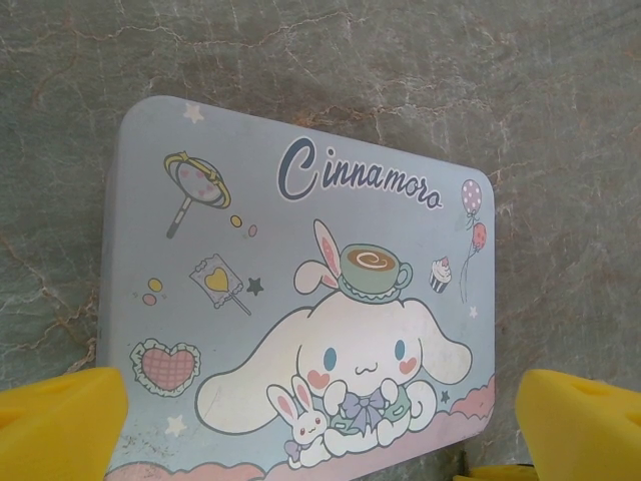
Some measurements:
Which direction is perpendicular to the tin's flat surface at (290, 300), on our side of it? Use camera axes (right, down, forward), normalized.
[0.55, -0.04, -0.83]
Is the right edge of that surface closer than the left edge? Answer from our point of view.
no
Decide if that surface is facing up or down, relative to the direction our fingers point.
up
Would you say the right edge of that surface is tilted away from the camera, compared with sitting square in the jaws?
yes
